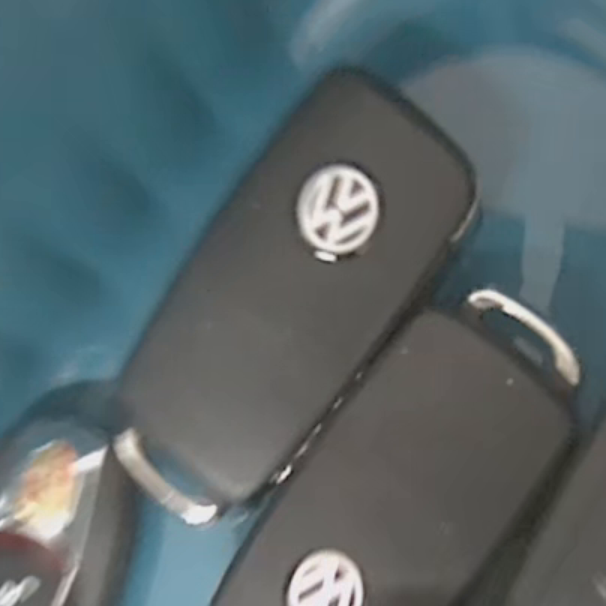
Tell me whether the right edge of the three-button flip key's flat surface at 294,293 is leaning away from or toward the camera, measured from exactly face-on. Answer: Toward
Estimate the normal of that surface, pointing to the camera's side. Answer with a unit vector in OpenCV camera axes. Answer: (-0.21, -0.15, -0.97)
